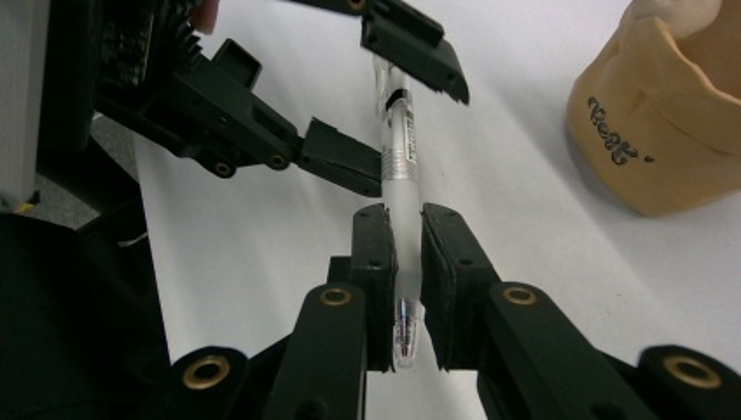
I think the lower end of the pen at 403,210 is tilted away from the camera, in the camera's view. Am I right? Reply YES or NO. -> NO
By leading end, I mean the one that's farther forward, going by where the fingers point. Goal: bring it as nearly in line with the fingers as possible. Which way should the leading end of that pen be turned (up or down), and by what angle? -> Turn it down by 45 degrees.
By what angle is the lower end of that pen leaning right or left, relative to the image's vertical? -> Right by 4 degrees.
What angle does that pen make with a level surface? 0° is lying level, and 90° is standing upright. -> 4 degrees.
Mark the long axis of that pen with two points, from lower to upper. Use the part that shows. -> 413,366 and 392,55
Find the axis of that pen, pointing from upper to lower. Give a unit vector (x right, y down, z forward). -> (0.02, 0.89, -0.46)
